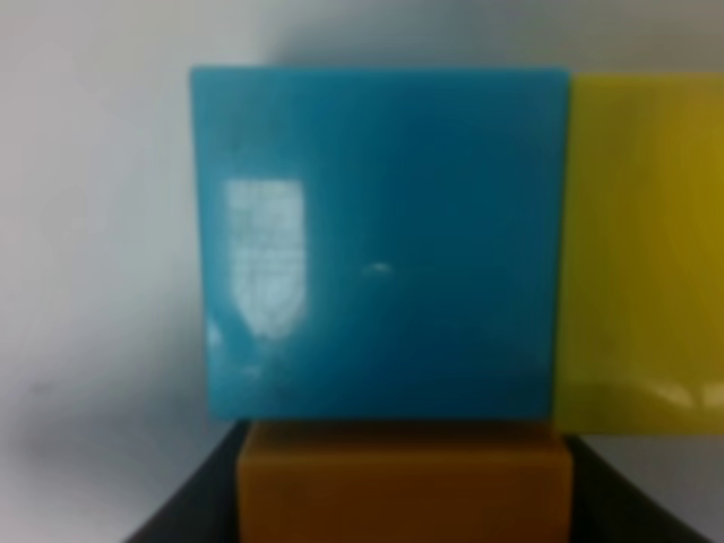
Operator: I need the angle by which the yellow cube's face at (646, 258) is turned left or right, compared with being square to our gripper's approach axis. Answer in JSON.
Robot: {"direction": "left", "degrees": 3}
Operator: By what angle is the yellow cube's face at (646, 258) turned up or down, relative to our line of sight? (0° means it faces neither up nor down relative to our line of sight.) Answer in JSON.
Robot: {"direction": "down", "degrees": 9}
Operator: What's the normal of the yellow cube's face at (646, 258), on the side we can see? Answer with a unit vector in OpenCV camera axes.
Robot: x=-0.03, y=0.17, z=-0.99
